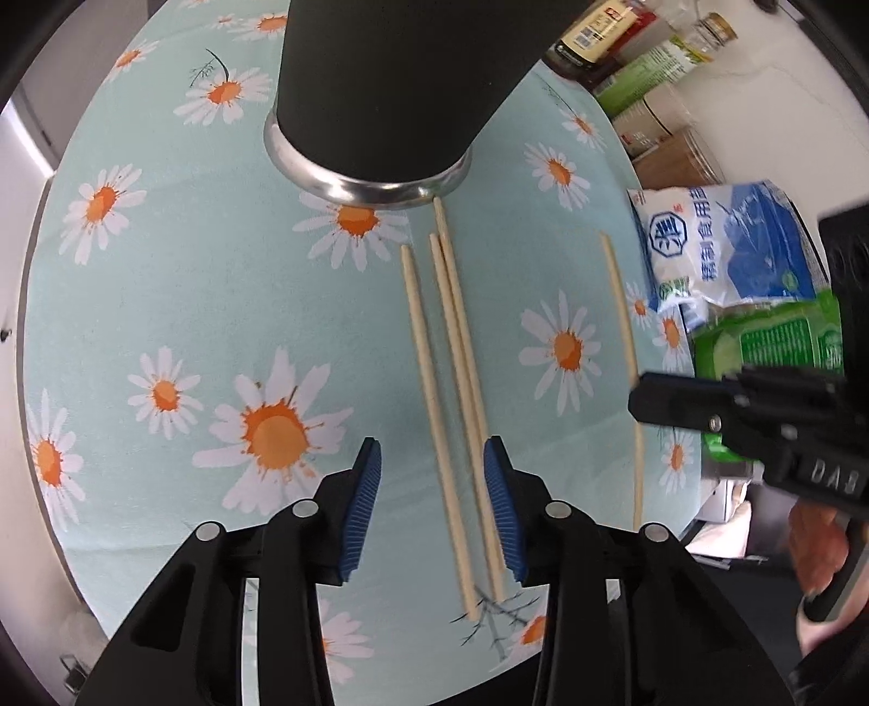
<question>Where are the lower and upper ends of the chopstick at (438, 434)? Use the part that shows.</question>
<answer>(475, 621) and (404, 245)</answer>
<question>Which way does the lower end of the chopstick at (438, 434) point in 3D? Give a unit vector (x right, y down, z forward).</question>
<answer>(0.18, 0.98, -0.09)</answer>
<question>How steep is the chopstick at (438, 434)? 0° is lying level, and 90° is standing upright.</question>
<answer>0 degrees.</answer>
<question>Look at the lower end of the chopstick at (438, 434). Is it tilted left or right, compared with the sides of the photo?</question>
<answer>Right.</answer>
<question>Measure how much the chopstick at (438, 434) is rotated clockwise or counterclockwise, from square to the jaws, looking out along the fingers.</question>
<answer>11 degrees counterclockwise.</answer>
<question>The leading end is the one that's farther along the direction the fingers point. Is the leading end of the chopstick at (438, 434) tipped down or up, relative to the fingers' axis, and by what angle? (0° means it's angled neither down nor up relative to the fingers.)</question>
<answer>71 degrees up.</answer>
